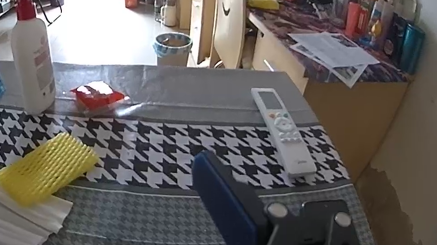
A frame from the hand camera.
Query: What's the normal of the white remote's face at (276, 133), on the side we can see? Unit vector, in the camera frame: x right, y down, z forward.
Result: x=0.17, y=-0.76, z=-0.62
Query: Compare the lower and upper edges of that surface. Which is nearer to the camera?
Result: The lower edge
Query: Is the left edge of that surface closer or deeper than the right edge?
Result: Closer
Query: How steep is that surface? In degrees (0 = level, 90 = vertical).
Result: 2 degrees
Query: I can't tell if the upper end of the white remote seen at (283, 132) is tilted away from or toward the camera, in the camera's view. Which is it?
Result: Away from the camera
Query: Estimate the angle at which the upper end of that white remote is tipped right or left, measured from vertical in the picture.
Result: Left by 24 degrees
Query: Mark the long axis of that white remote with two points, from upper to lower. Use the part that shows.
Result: (259, 83) and (304, 183)
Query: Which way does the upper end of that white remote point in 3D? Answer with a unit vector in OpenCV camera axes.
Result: x=-0.18, y=-0.65, z=0.74
